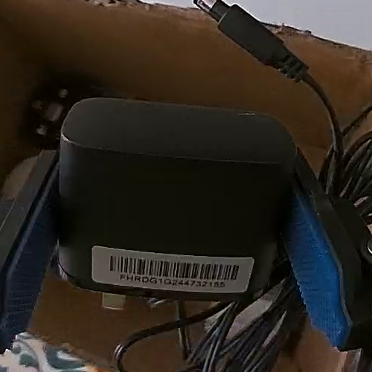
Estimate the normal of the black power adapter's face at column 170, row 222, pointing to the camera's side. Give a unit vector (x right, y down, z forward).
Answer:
[0.04, 0.48, -0.88]
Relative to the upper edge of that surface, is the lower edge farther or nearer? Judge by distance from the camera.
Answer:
farther
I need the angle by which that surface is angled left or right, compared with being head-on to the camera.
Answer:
1° right
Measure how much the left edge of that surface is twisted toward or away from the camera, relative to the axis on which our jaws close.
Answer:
0°
